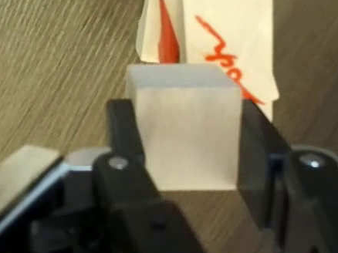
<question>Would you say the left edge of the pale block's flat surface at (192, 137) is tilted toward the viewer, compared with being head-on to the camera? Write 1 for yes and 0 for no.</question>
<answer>1</answer>
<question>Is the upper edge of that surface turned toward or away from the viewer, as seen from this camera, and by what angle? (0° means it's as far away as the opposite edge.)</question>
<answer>toward the viewer by 21°</answer>
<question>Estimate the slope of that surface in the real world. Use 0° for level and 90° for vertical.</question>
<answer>4°</answer>
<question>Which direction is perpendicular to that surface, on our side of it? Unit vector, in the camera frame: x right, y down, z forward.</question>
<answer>x=0.15, y=0.33, z=-0.93</answer>
